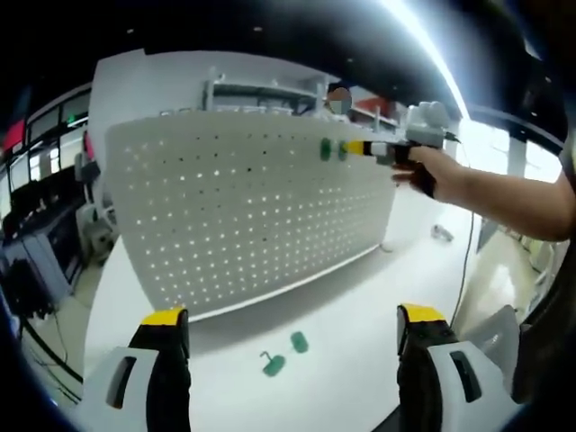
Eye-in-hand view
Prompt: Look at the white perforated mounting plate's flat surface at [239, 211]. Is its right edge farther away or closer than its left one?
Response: farther away

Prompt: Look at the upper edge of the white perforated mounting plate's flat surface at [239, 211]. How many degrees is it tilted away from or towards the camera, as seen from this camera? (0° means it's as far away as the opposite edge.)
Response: 20 degrees towards

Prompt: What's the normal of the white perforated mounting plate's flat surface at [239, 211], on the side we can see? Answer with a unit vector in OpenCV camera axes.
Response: [0.53, 0.34, -0.77]

